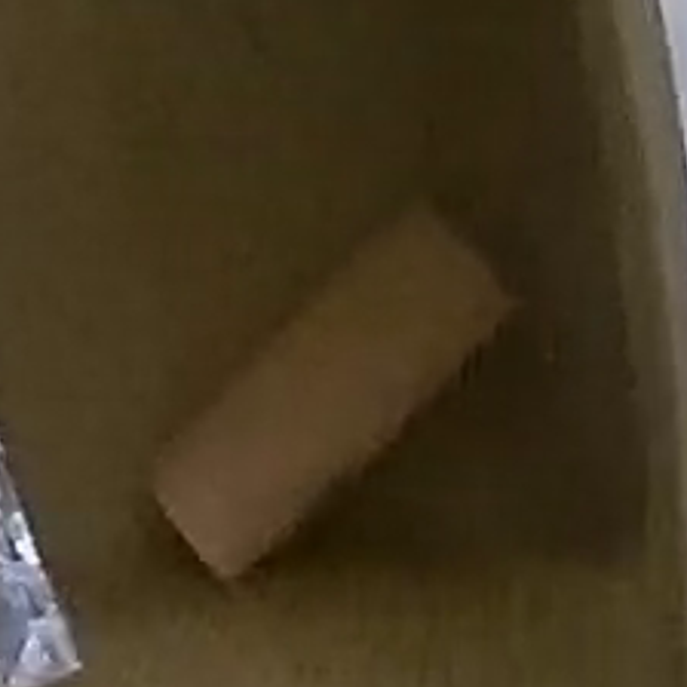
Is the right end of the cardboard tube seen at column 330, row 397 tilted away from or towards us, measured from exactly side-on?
towards

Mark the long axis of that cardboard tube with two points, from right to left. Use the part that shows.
column 476, row 246 and column 179, row 543

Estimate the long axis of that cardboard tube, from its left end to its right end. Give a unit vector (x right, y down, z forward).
x=0.70, y=-0.70, z=-0.13

